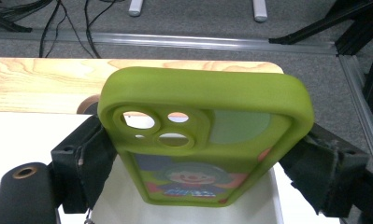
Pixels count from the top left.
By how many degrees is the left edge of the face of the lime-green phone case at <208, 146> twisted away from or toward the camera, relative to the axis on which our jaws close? away from the camera by 4°
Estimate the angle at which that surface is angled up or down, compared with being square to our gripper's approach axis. down by 35°
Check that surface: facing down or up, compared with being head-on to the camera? down
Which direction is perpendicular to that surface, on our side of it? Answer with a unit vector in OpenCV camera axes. (-0.03, 0.79, -0.62)
